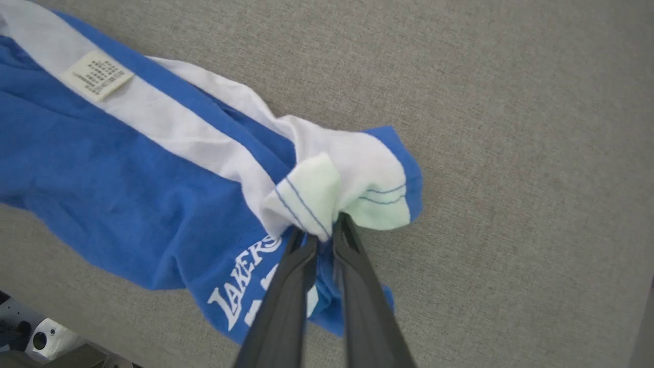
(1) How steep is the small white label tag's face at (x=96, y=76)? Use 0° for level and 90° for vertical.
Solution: 17°
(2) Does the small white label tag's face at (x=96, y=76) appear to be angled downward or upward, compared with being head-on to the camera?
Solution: up
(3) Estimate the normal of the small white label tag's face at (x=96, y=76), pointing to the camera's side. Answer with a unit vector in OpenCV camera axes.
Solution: x=0.25, y=-0.30, z=-0.92
